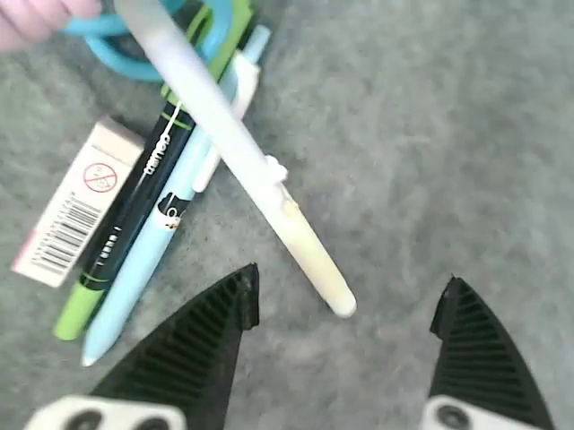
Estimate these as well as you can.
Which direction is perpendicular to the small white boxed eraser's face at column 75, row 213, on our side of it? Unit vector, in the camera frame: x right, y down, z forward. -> x=0.23, y=0.34, z=-0.91
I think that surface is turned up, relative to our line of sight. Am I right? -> nope
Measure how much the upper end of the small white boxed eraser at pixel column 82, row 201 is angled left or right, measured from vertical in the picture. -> right by 30 degrees
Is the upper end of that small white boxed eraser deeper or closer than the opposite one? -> closer
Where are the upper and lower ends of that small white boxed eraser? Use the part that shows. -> column 124, row 127 and column 36, row 280
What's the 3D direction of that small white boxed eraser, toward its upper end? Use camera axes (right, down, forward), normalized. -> x=0.55, y=-0.82, z=-0.16
